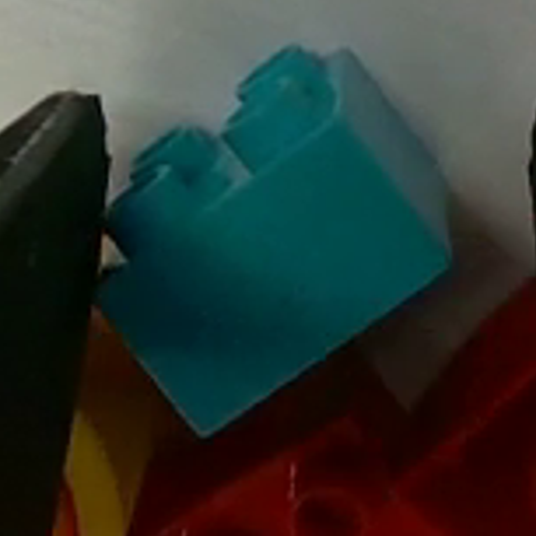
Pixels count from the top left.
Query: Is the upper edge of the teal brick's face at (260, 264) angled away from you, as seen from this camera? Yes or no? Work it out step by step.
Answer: Normal (right, down, forward): (0.04, 0.41, -0.91)
Result: no
